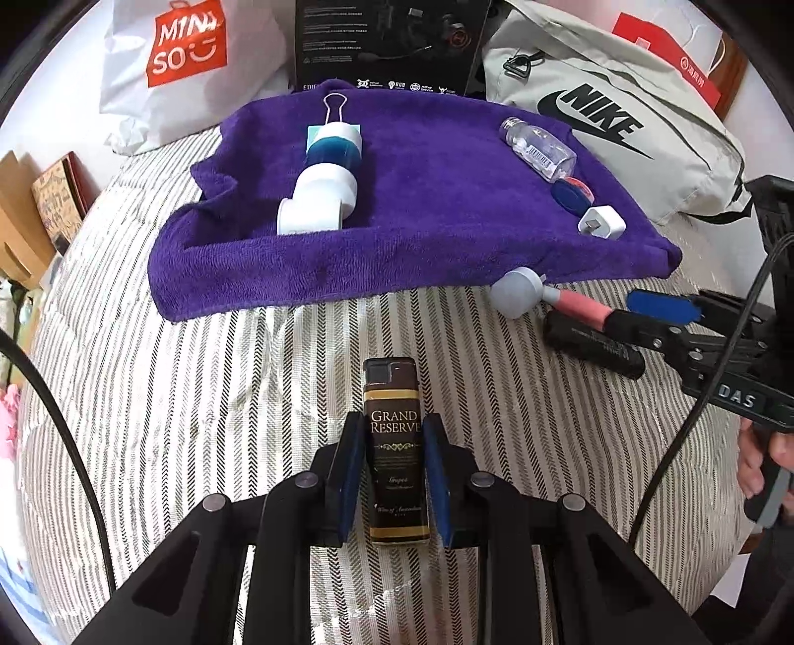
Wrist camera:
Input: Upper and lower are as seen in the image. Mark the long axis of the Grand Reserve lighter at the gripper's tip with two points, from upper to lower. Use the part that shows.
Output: (389, 357) and (400, 544)
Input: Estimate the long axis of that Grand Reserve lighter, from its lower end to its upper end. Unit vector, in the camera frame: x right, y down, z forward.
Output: x=-0.06, y=-0.88, z=0.47
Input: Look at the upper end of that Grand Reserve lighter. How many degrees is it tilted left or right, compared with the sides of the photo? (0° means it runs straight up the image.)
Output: 3° left
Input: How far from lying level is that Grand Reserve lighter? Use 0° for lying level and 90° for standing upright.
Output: 1°
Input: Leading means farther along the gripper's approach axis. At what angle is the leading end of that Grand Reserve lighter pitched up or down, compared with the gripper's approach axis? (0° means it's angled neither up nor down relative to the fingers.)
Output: 51° up
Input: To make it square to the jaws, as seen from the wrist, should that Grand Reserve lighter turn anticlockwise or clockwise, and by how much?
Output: turn it 4° clockwise
